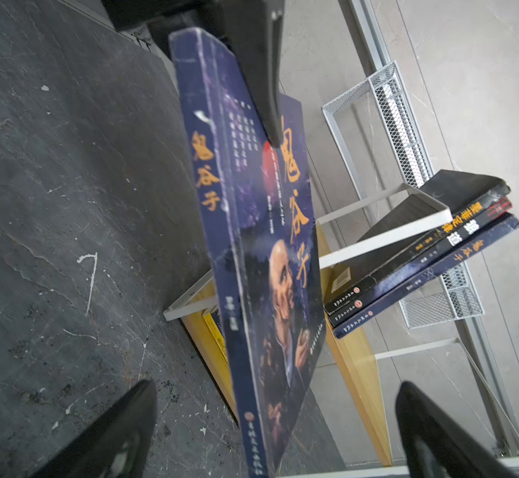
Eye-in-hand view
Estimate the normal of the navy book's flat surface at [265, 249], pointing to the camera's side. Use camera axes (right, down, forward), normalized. x=0.91, y=-0.03, z=-0.40
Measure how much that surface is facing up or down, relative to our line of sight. Up by 3 degrees.
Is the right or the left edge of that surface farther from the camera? Right.
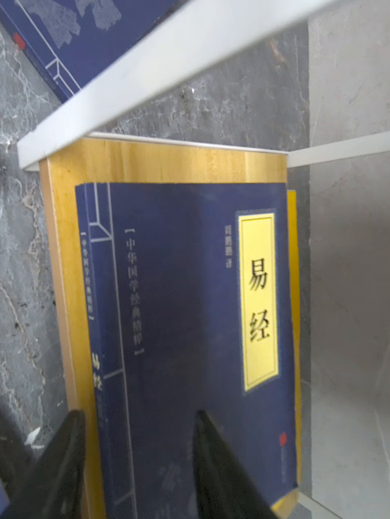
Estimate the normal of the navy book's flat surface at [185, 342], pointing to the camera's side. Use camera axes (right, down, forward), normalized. x=0.71, y=0.06, z=-0.70
